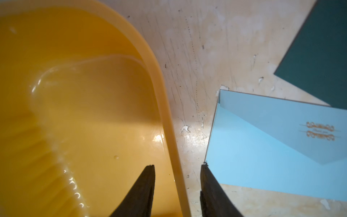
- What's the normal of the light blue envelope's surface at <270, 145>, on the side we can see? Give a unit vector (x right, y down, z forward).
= x=-0.03, y=0.28, z=-0.96
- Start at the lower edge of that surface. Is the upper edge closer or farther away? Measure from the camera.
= closer
